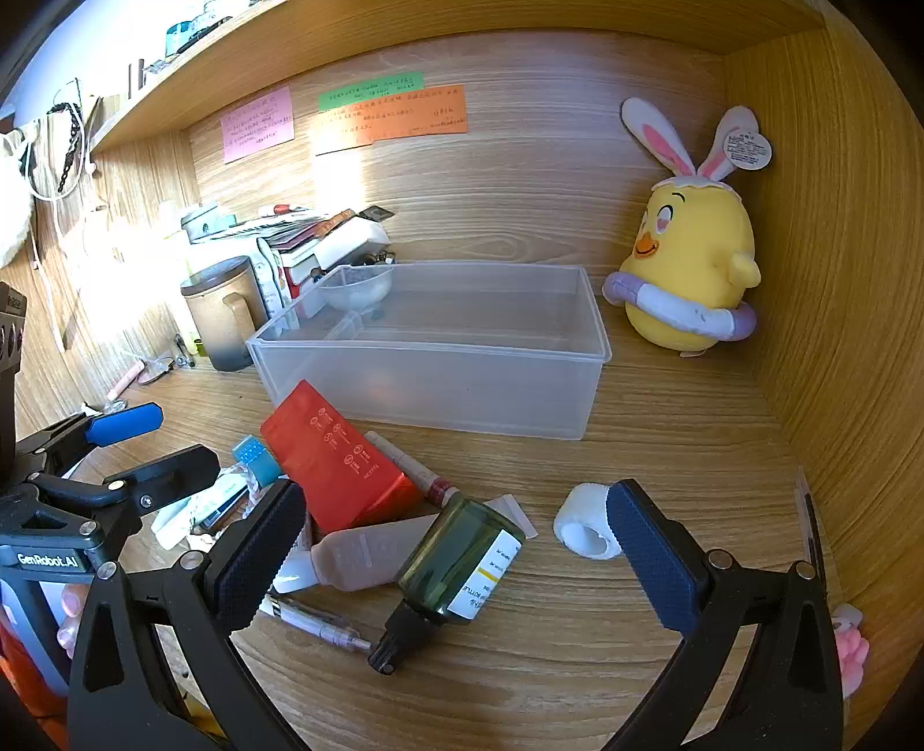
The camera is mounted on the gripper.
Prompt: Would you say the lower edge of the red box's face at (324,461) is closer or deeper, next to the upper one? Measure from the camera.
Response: Closer

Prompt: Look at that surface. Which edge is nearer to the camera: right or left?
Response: The right edge

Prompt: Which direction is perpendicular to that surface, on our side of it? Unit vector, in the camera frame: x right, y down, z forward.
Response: x=-0.30, y=-0.62, z=-0.72

